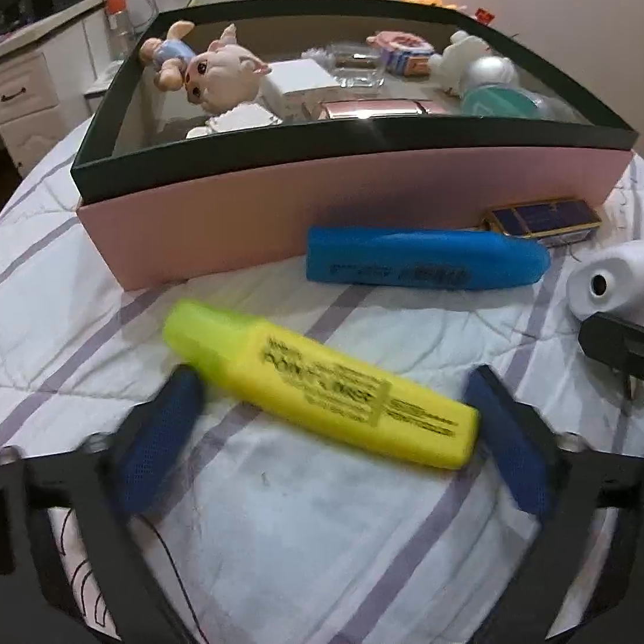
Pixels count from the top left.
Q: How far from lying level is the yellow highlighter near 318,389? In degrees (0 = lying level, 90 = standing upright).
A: 3 degrees
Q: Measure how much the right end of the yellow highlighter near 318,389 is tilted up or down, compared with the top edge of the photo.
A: down by 22 degrees
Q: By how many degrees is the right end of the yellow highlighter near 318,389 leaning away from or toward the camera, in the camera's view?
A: toward by 2 degrees
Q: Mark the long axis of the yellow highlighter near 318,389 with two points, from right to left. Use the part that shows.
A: 476,443 and 166,318
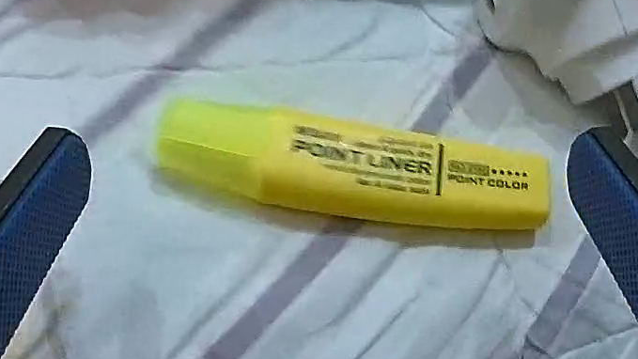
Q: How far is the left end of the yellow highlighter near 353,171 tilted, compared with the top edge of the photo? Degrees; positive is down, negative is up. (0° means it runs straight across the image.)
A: -10
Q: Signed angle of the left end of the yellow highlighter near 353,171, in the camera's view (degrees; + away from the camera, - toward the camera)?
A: -4
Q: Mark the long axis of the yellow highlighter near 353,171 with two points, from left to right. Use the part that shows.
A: 158,130 and 551,196
